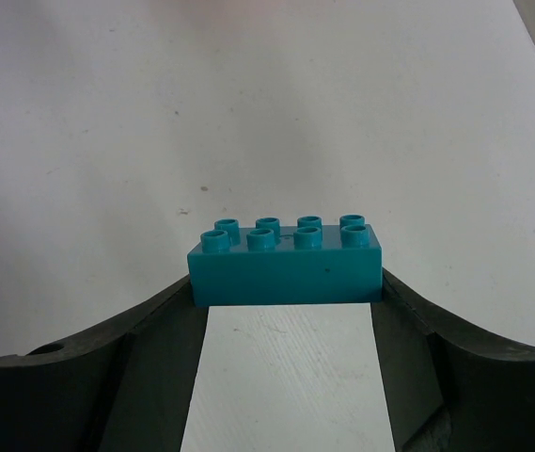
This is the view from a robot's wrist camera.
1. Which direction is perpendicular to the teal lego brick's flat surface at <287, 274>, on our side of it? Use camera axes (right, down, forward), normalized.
(-0.15, 0.27, -0.95)
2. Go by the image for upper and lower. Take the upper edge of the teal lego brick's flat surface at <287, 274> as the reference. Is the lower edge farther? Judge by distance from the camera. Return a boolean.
true
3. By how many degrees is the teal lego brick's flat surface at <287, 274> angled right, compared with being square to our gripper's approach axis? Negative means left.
-4
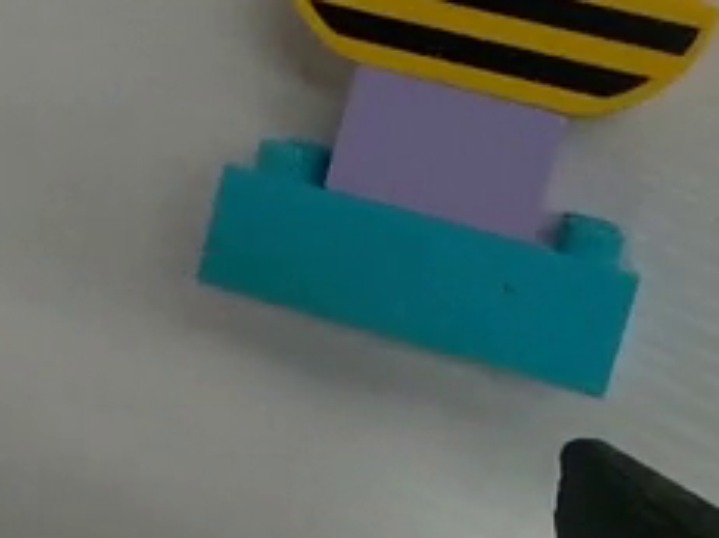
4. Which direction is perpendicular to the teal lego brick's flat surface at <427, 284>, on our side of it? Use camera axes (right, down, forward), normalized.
(-0.16, 0.12, -0.98)
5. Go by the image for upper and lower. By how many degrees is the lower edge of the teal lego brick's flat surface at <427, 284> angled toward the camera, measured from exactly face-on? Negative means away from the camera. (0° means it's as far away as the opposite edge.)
-8
